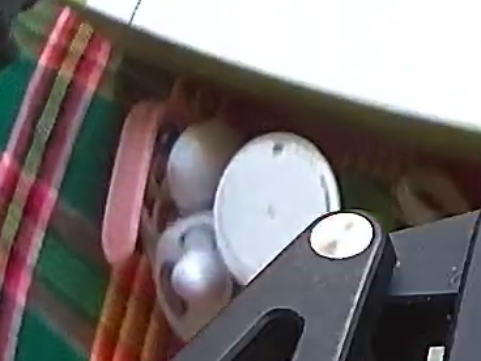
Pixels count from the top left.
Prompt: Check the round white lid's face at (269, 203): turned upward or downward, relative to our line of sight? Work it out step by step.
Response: Normal (right, down, forward): [-0.62, -0.25, -0.74]
Result: upward

